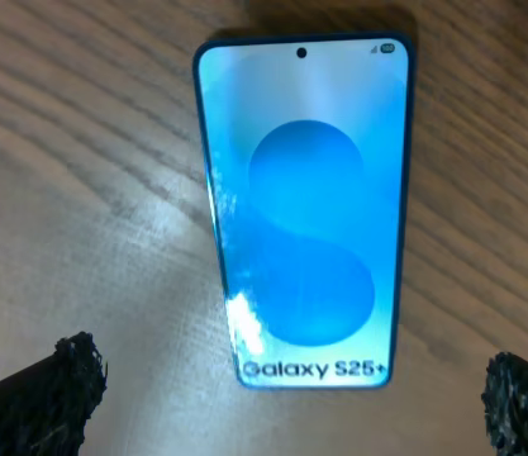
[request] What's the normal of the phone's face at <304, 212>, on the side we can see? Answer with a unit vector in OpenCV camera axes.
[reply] [-0.08, 0.42, -0.90]
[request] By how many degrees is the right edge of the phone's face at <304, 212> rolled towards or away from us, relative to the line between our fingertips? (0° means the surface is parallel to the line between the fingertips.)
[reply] Towards us by 1 degree.
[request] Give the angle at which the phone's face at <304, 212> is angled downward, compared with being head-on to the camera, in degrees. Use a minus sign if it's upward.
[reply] 23
